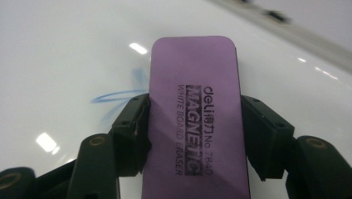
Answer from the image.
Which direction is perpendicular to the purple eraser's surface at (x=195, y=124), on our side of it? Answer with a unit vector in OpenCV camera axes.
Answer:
[-0.07, -0.25, -0.97]
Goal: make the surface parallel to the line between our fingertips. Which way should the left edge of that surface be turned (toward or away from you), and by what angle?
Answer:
turn it toward me by 4°
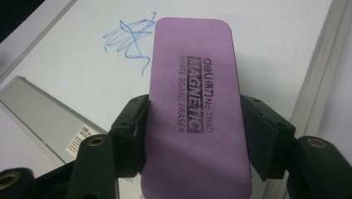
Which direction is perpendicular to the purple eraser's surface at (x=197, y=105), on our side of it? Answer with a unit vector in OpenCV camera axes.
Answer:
[-0.03, -0.39, -0.92]
